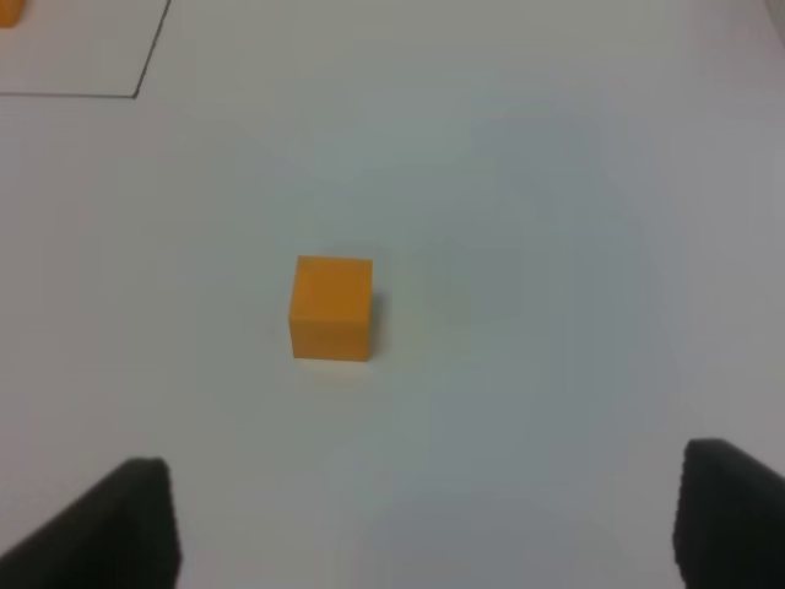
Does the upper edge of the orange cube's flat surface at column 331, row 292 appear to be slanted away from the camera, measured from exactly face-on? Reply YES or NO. YES
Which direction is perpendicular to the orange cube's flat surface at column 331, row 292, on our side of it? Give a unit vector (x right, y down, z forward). [0.04, -0.60, -0.80]
